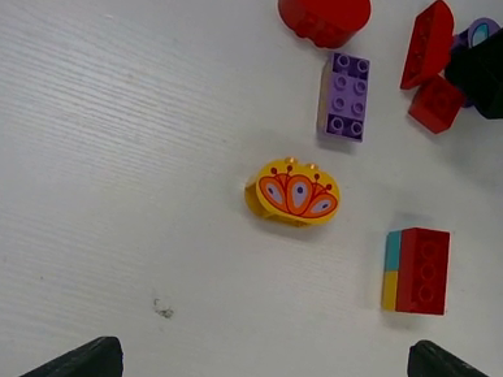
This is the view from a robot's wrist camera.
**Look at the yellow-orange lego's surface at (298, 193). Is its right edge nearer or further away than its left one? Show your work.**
Normal (right, down, forward): [0.26, -0.15, -0.95]
Result: further away

